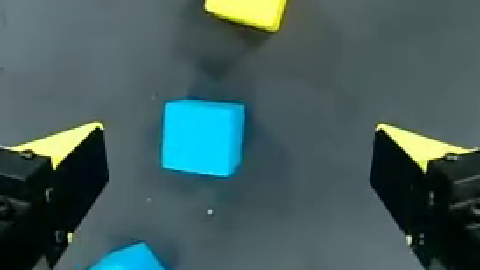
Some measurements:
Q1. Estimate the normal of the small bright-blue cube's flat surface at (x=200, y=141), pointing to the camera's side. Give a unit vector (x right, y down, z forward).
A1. x=-0.16, y=0.15, z=-0.98

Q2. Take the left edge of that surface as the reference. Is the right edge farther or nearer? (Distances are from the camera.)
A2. nearer

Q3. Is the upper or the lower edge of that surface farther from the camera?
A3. lower

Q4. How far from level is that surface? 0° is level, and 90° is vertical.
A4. 2 deg

